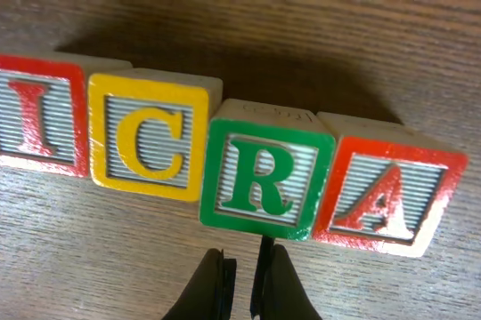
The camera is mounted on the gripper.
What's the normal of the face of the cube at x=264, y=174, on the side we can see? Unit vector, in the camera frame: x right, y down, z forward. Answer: (-0.03, 0.35, -0.93)
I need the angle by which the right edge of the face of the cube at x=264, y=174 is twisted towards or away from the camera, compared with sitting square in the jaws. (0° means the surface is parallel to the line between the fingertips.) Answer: Towards the camera by 4°.
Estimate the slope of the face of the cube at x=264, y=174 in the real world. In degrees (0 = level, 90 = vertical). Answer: 1°.
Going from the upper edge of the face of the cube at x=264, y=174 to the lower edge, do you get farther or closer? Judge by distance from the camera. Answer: Farther.
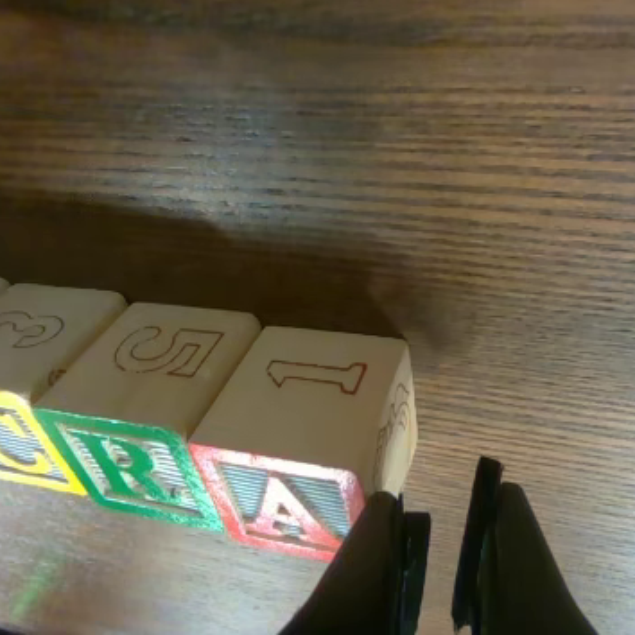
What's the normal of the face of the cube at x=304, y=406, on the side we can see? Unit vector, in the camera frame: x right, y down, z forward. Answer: (-0.15, -0.76, -0.63)
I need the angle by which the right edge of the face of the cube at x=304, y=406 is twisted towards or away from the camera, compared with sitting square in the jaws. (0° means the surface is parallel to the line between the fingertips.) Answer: Towards the camera by 3°.
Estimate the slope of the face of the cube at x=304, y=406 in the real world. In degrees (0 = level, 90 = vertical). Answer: 89°.
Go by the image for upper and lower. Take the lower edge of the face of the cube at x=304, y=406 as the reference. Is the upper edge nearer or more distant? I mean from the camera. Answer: More distant.
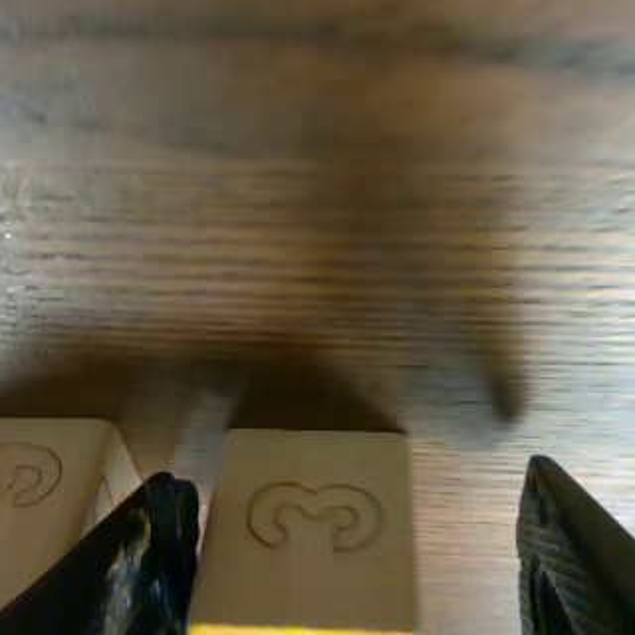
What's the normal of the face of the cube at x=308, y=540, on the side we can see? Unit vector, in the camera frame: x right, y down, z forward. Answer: (0.05, -0.68, -0.73)
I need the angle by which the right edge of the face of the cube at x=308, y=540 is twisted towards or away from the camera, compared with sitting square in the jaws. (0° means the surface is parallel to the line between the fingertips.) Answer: Away from the camera by 3°.
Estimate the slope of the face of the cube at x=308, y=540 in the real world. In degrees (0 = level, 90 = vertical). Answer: 88°.
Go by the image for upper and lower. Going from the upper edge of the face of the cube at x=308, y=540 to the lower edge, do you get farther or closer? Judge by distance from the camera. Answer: Closer.
